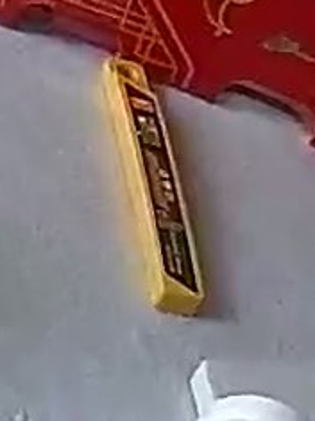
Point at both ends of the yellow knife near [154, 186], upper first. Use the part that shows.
[118, 57] and [184, 317]

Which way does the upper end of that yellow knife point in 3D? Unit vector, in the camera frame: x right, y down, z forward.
x=-0.18, y=-0.74, z=0.64

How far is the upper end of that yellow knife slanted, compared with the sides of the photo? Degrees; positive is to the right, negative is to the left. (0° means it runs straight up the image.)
-14

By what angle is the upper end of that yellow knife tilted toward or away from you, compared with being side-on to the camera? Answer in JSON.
{"direction": "away", "degrees": 42}

